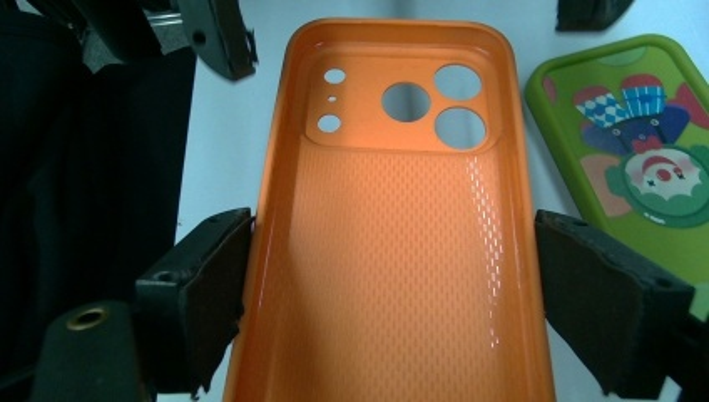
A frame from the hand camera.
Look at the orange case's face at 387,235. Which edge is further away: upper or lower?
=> upper
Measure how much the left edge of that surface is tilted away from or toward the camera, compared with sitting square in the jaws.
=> away by 3 degrees
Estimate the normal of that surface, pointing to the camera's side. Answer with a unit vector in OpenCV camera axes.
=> x=-0.04, y=-0.35, z=-0.94
